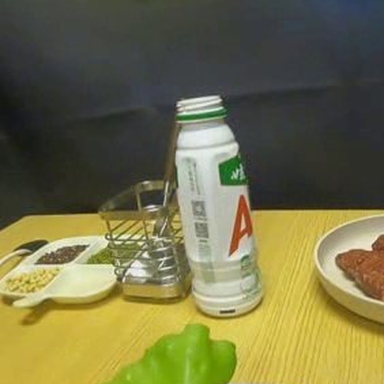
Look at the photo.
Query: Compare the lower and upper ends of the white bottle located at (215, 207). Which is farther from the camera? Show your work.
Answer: Ends: upper (198, 97); lower (229, 317)
Axis, lower to upper (right, down, forward): [-0.13, -0.97, -0.18]
Result: Lower.
